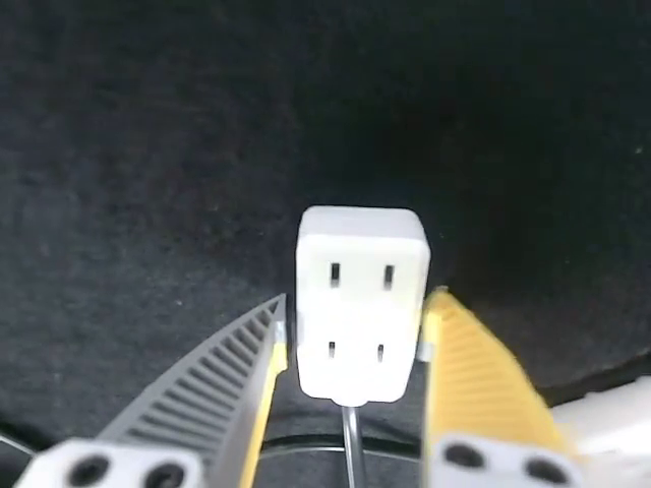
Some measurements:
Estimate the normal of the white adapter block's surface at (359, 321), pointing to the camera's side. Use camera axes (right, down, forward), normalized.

(-0.06, 0.48, -0.88)

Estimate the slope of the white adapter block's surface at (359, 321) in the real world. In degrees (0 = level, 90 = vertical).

4°

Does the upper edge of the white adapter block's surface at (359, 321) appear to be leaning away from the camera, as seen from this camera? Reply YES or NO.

NO

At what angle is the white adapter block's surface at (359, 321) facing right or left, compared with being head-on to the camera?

0°

